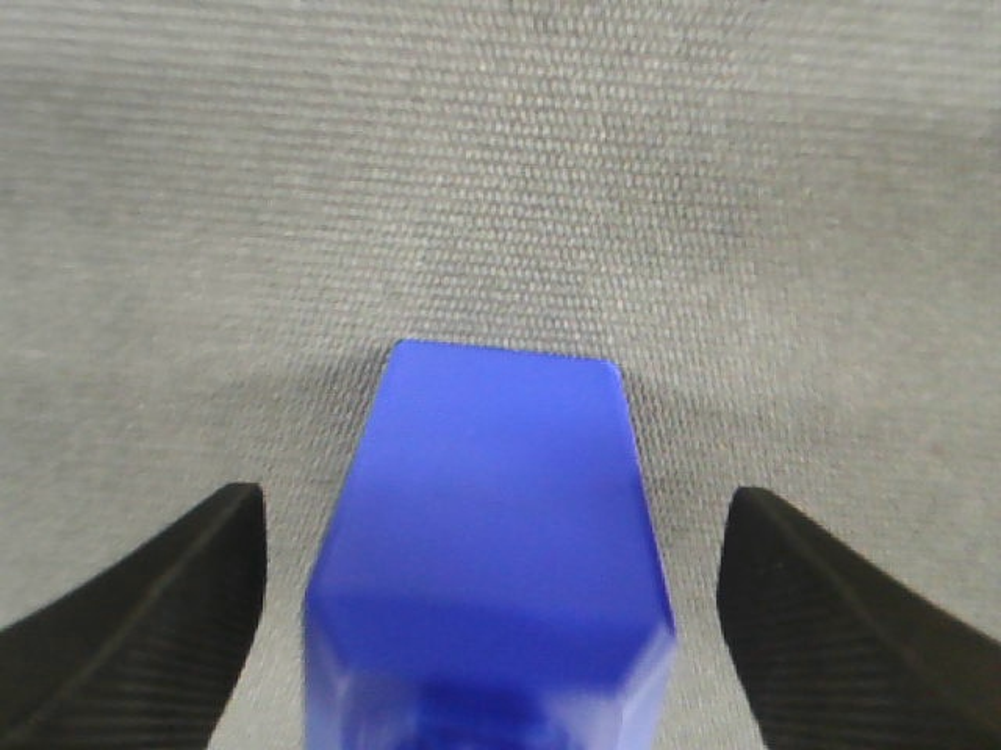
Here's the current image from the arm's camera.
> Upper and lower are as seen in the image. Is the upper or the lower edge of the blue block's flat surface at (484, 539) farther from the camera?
Upper
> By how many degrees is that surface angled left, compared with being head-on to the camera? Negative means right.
-5
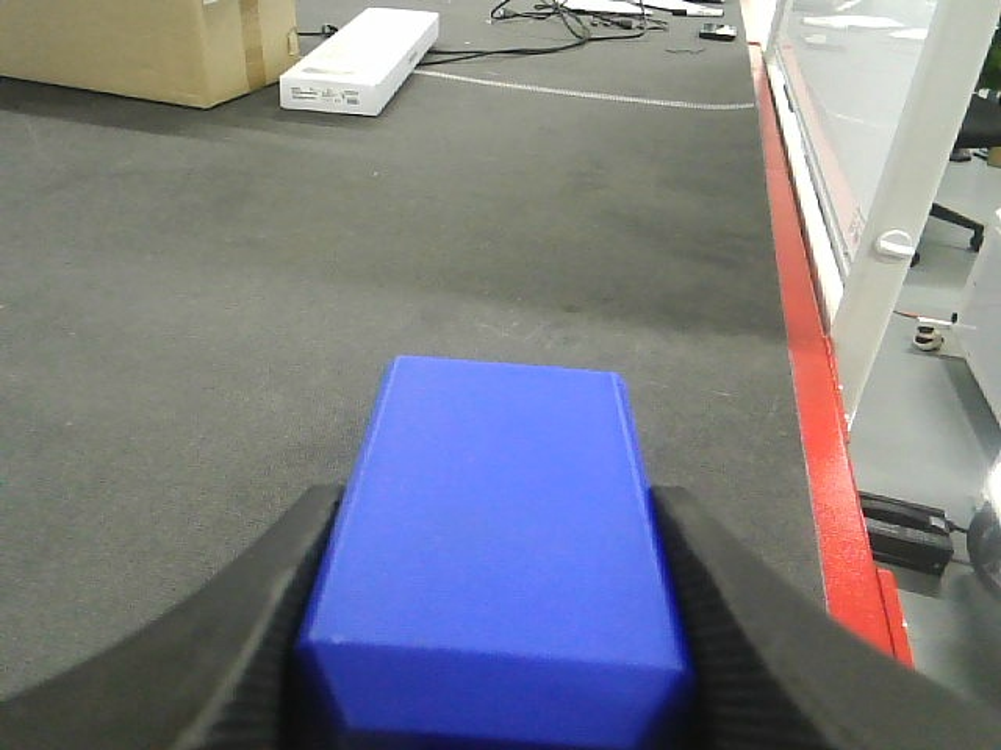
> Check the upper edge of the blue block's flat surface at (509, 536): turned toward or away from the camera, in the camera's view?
Away
